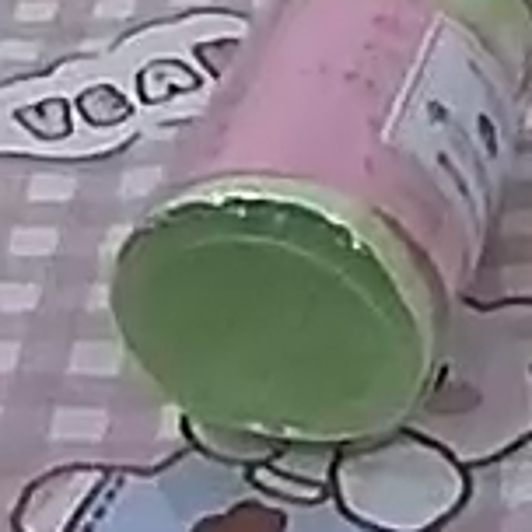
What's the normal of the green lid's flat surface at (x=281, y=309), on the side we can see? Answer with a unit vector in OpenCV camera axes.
(-0.23, 0.57, -0.79)

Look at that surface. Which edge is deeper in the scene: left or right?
left

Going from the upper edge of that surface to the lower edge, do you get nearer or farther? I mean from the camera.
farther

